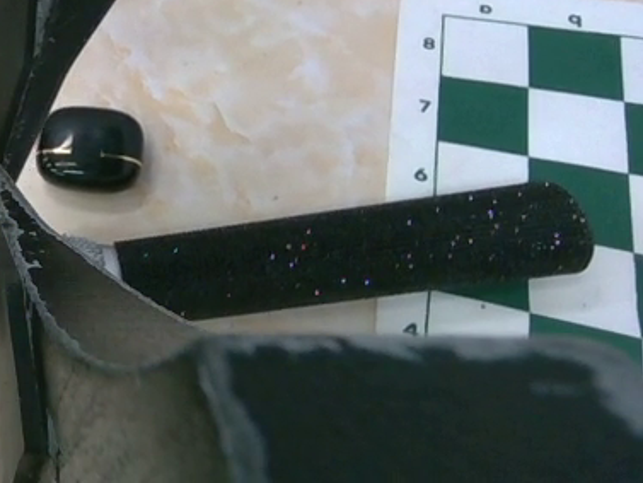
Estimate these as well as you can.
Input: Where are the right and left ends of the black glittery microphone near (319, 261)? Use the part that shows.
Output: (590, 227) and (105, 289)
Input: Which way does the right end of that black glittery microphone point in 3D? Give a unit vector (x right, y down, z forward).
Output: [0.94, -0.18, 0.29]
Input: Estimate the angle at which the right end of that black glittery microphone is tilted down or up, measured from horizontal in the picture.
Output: up by 7 degrees
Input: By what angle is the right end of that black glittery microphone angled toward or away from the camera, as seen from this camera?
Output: away by 18 degrees
